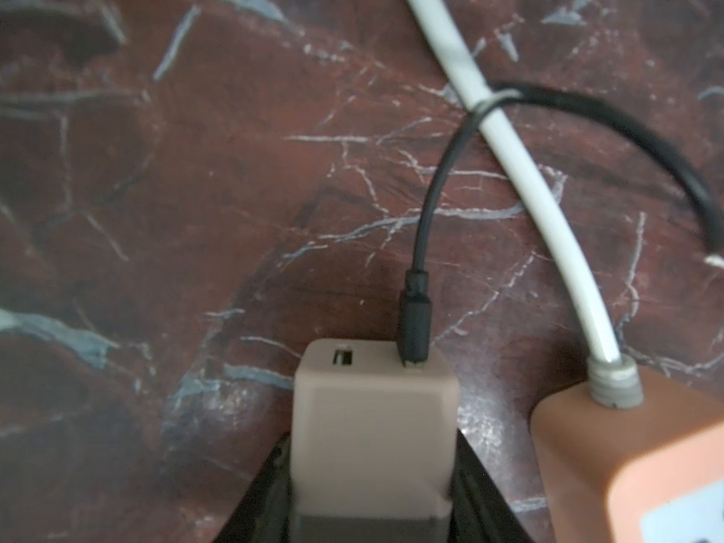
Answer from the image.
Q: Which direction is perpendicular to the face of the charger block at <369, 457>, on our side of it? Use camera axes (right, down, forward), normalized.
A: (-0.02, 0.06, -1.00)
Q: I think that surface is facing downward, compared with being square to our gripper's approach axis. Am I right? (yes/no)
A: no
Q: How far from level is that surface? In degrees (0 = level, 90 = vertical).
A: 7°
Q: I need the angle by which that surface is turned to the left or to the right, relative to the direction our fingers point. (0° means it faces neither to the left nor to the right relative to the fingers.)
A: 0°
